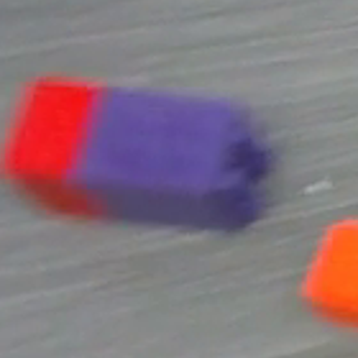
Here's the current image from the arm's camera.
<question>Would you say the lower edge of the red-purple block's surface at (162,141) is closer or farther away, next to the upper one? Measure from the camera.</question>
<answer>closer</answer>
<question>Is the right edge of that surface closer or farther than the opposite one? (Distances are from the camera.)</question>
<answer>closer</answer>
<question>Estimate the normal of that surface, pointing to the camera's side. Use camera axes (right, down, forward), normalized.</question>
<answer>[-0.27, -0.41, -0.87]</answer>
